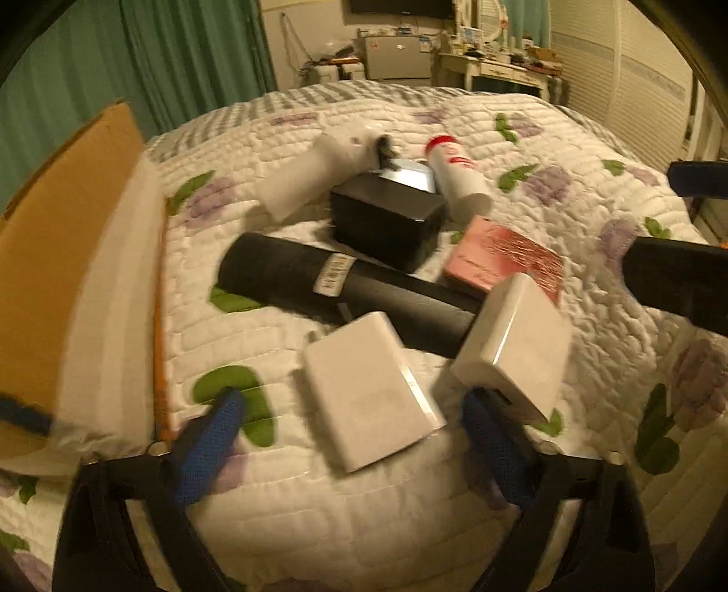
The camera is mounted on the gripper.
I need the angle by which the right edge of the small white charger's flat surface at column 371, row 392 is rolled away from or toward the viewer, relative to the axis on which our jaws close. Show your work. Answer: Normal (right, down, forward): (-0.15, -0.46, -0.88)
Line between the fingertips: (1.00, 0.01, 0.06)
Result: 12 deg toward
